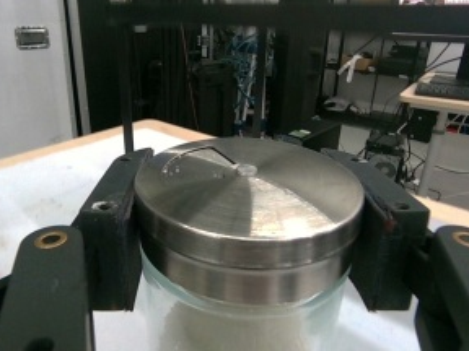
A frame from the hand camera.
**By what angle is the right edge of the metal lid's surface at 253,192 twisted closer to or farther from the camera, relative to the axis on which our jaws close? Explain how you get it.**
Normal (right, down, forward): [0.06, -0.87, -0.49]
Line between the fingertips: [1.00, 0.00, 0.09]
Result: farther by 1 deg

